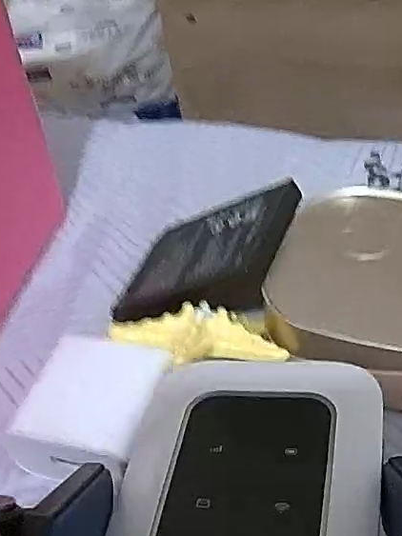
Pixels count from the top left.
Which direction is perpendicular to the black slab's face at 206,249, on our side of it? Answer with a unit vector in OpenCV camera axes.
x=-0.54, y=-0.72, z=-0.44
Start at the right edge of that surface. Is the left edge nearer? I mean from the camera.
No
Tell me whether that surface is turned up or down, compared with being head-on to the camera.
Up
